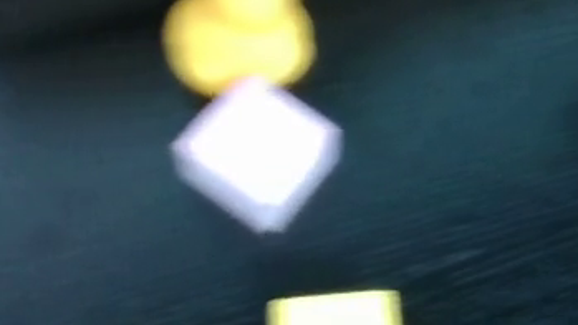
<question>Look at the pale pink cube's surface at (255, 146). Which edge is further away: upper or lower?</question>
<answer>upper</answer>
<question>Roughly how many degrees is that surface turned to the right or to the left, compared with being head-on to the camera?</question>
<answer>left by 2 degrees</answer>
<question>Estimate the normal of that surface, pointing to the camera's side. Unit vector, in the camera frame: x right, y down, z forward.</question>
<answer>x=-0.01, y=-0.34, z=-0.94</answer>
